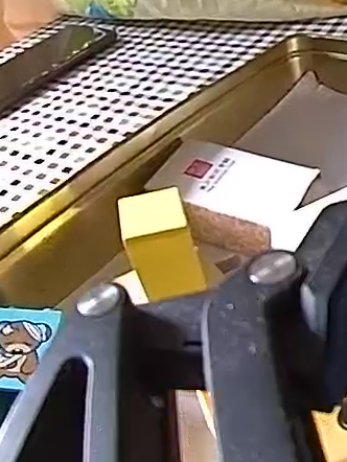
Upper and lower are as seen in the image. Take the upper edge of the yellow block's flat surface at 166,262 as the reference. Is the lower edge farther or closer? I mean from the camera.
Farther.
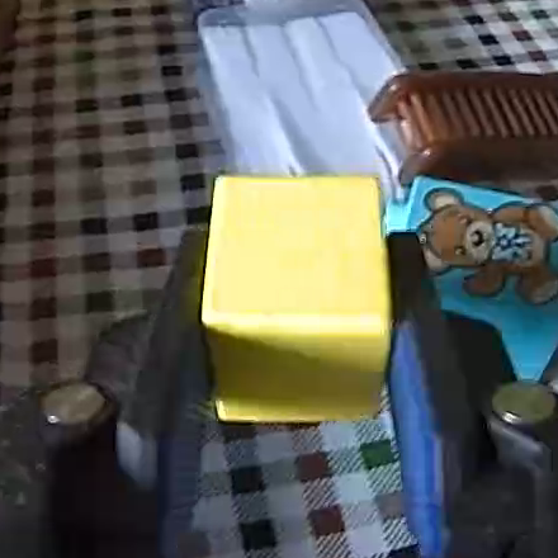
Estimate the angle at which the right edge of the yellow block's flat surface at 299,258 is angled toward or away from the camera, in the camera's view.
2° away from the camera.
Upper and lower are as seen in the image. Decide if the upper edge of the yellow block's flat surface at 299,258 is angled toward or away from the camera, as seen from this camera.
Away from the camera.
